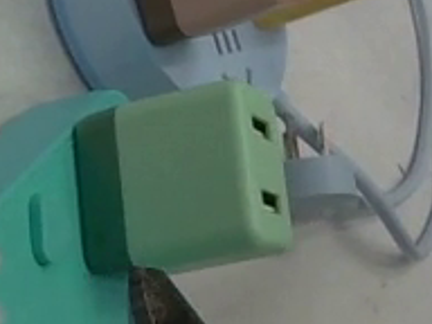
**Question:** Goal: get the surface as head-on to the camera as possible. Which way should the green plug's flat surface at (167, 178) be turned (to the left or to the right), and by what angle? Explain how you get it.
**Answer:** Normal (right, down, forward): [-0.31, -0.12, -0.94]
Result: turn it 21 degrees to the right

